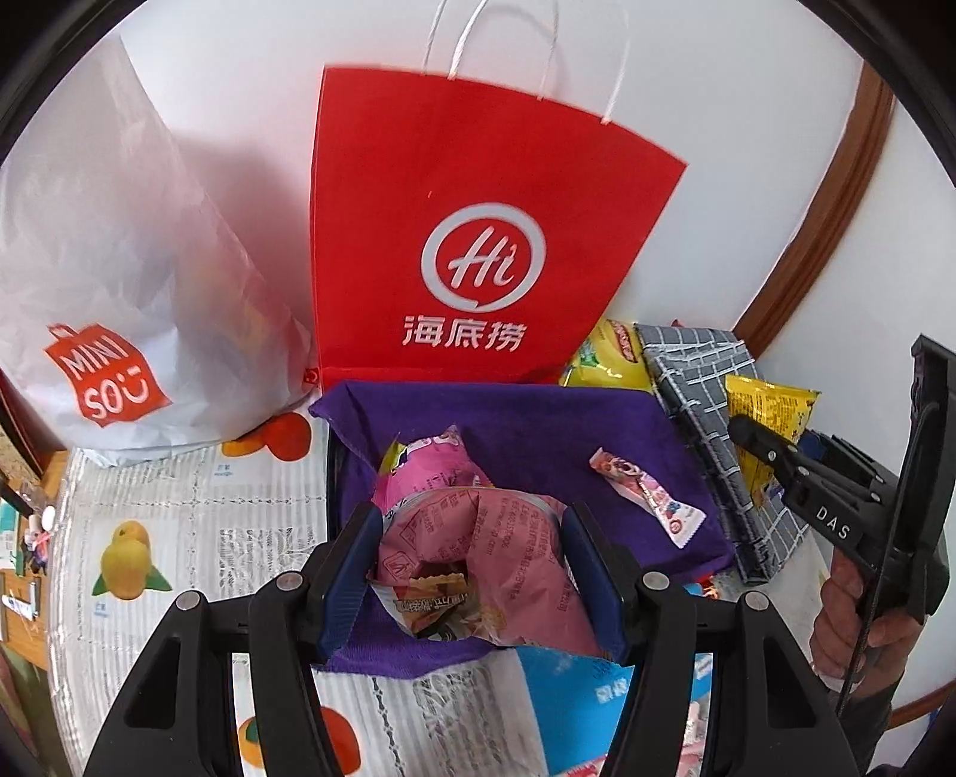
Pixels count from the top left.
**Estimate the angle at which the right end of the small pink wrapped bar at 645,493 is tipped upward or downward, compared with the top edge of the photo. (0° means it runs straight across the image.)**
Downward by 37°

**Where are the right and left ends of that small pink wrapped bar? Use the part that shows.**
696,532 and 593,454

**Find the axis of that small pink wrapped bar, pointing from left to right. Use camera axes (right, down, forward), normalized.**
x=0.70, y=0.51, z=-0.49

